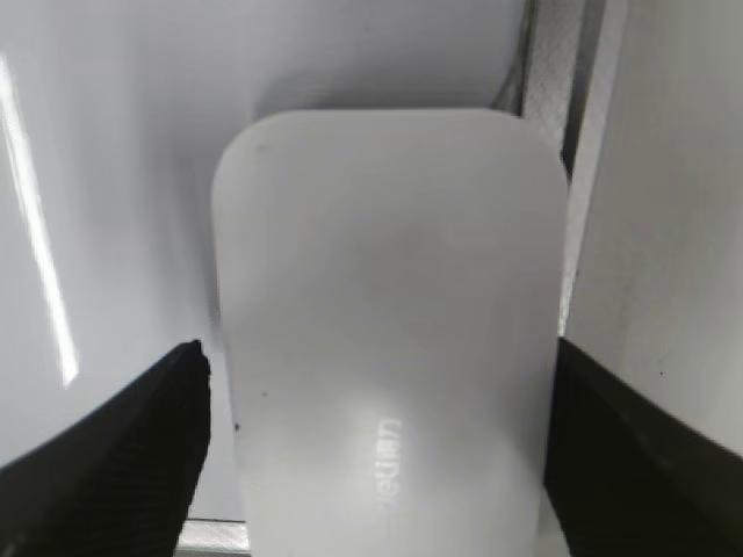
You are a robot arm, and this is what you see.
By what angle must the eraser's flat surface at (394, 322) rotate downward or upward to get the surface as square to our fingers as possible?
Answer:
turn it downward by 9 degrees
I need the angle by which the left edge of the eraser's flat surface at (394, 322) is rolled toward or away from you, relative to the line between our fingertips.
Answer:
away from me by 3 degrees
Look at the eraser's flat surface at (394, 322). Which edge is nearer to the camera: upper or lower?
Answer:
the upper edge
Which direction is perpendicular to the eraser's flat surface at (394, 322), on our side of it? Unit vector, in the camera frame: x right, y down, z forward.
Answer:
(-0.03, 0.30, -0.95)
